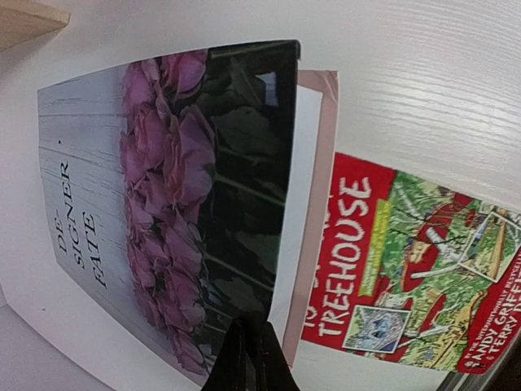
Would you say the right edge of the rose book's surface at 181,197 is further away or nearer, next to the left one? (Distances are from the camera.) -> Nearer.
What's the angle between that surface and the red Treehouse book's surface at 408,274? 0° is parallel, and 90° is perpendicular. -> 16 deg.
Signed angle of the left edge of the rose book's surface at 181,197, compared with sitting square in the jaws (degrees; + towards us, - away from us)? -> -33
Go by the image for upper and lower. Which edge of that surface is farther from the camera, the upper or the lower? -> The lower edge.
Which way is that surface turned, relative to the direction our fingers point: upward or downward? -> Upward.
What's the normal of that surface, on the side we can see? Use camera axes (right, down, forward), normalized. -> x=-0.52, y=0.23, z=-0.82
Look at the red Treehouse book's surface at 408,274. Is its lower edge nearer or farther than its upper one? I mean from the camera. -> Farther.
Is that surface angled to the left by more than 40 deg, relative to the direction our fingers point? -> No.
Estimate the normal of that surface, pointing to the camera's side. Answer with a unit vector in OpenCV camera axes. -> x=-0.27, y=0.25, z=-0.93
